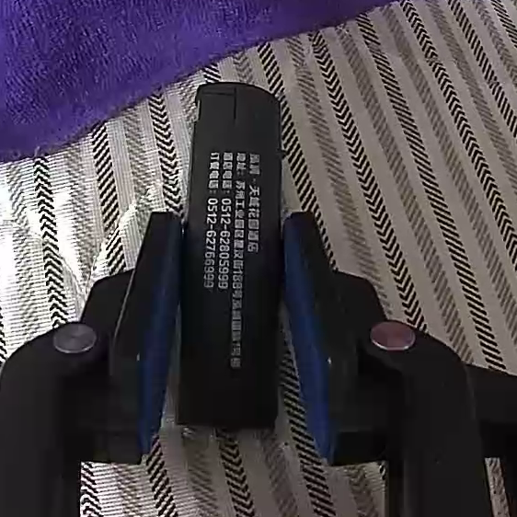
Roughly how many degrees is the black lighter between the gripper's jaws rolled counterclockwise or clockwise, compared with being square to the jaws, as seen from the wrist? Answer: 3 degrees CW.
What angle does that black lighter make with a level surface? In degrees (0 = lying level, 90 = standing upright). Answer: 3 degrees.
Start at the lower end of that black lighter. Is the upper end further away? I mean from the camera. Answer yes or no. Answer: Yes.
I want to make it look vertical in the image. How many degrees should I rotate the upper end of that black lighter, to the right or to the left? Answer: Turn it 2 degrees left.
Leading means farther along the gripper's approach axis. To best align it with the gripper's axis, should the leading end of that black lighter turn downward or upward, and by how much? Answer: Turn it 46 degrees down.
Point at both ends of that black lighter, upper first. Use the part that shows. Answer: (239,82) and (227,430)
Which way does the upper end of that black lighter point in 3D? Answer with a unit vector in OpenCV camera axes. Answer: (0.02, -0.98, 0.20)
